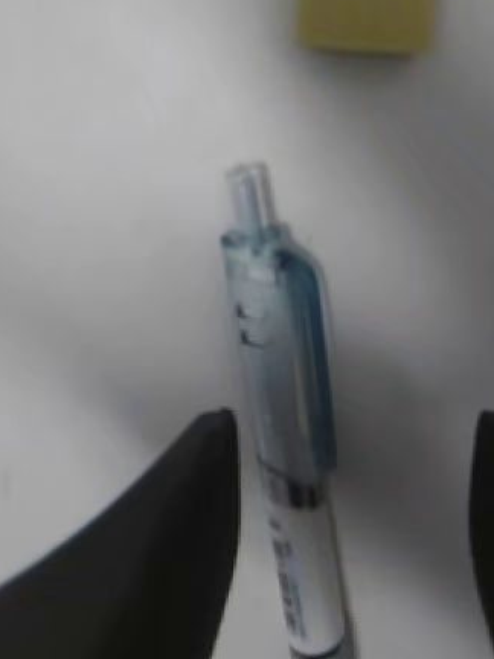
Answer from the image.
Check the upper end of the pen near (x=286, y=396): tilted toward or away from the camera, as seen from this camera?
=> Toward.
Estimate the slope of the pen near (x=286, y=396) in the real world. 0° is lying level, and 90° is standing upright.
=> 1°.
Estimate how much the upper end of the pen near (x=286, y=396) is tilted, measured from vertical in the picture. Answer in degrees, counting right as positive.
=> -8
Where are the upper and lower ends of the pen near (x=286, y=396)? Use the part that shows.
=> (x=255, y=163) and (x=320, y=657)
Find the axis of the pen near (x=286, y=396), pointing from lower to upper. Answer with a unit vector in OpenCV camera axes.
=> (-0.14, -0.94, -0.32)
